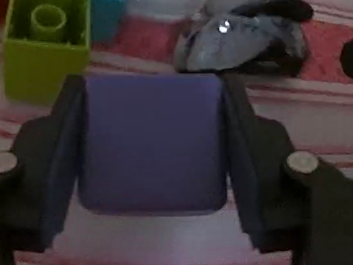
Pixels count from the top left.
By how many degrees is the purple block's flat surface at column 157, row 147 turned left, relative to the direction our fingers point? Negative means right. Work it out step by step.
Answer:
Normal (right, down, forward): x=0.04, y=-0.06, z=-1.00
Fingers: x=-0.06, y=-0.59, z=0.80
Result: 2
